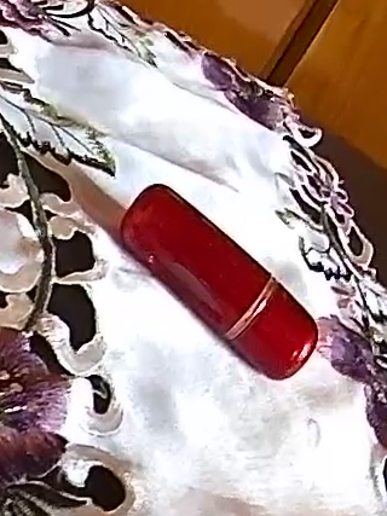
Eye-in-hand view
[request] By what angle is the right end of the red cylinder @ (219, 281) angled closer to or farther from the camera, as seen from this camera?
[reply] 0°
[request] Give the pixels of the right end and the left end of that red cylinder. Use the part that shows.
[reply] (300, 366) and (132, 201)
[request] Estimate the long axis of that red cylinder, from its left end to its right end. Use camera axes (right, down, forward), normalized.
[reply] (0.75, 0.66, -0.04)
